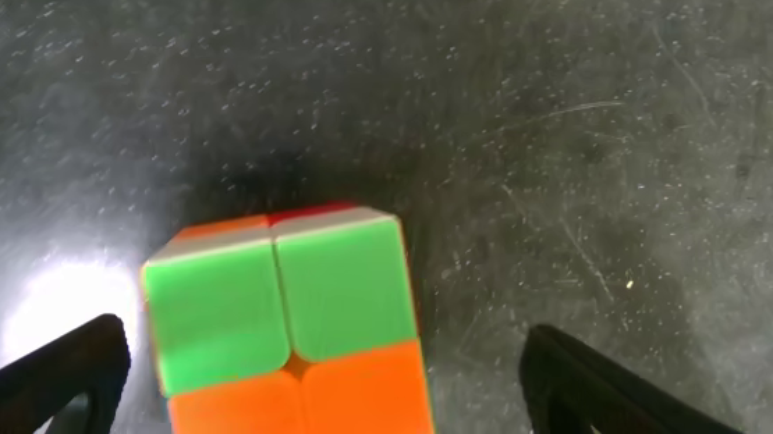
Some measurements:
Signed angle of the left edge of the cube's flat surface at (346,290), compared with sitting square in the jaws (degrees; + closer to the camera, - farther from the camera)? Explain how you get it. Normal (right, down, forward): x=0.26, y=0.06, z=-0.96
Line between the fingertips: x=0.99, y=0.02, z=0.13
Result: 8
